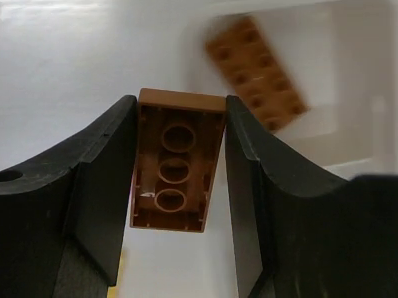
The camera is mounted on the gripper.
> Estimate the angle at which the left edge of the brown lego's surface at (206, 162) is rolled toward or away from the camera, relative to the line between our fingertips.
toward the camera by 1°
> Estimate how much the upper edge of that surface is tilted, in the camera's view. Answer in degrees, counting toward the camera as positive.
36
